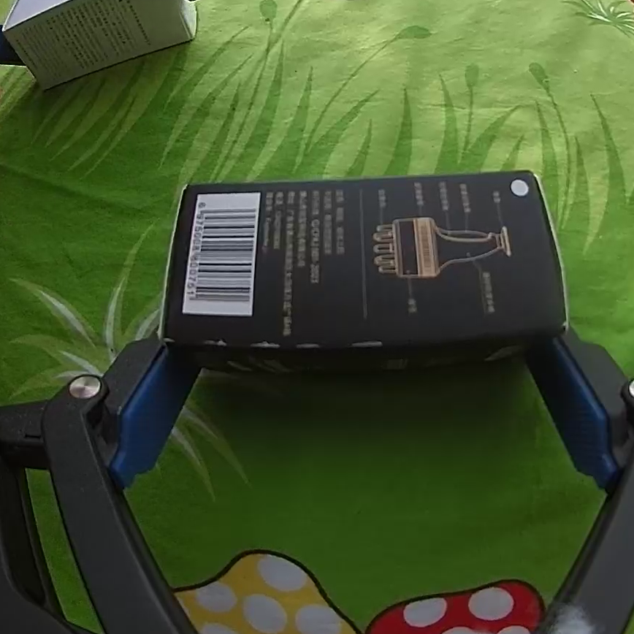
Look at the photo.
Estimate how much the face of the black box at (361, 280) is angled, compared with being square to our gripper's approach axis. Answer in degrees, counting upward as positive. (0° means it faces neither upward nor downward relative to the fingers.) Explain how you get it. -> Normal (right, down, forward): (-0.11, -0.19, -0.98)
Fingers: (0.10, -0.55, 0.83)
Result: 44
